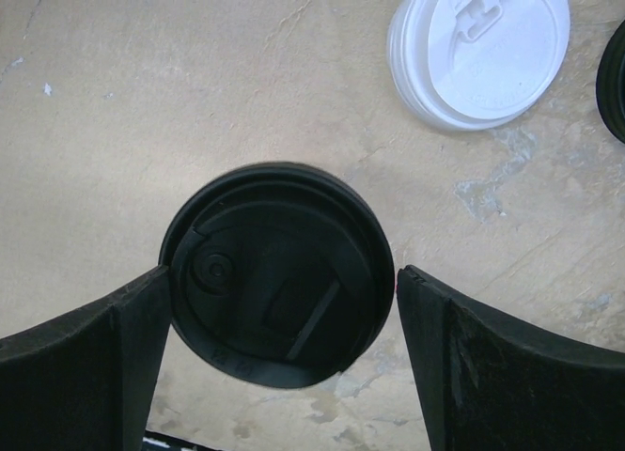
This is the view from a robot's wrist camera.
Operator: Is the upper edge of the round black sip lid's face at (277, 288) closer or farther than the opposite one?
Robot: closer
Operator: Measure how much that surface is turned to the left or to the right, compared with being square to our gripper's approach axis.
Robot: 7 degrees left
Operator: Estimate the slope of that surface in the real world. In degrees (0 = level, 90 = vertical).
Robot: 4 degrees
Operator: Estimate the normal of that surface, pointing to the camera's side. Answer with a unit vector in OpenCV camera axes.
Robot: [-0.04, 0.26, -0.96]
